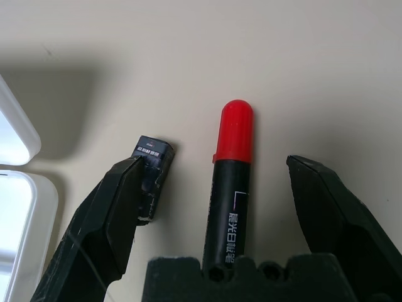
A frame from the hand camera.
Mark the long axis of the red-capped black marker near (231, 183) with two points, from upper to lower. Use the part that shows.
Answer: (237, 100) and (224, 274)
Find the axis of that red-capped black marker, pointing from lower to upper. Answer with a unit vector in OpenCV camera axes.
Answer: [0.11, -0.95, 0.29]
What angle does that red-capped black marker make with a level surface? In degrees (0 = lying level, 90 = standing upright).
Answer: 3 degrees.
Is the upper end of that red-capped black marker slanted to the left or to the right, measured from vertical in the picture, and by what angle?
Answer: 4 degrees to the right.
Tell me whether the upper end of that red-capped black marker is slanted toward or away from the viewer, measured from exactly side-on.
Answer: Away from the viewer.
